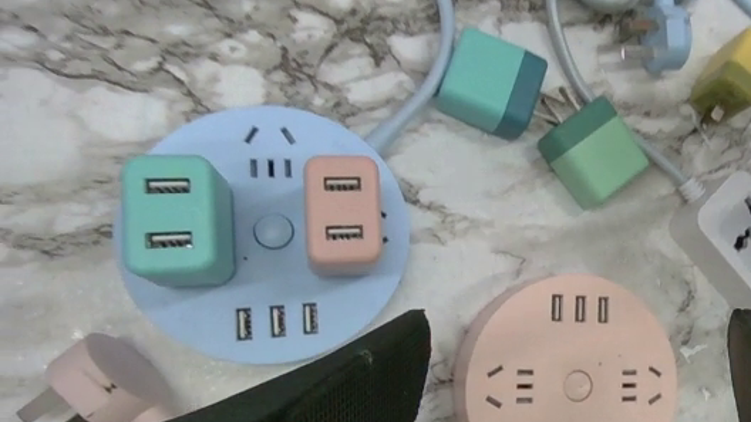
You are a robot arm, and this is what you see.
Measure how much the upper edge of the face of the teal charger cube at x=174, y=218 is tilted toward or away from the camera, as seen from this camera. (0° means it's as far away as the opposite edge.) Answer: Away by 11 degrees
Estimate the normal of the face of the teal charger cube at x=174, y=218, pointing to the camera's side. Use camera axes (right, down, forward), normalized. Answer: (0.11, -0.20, -0.97)
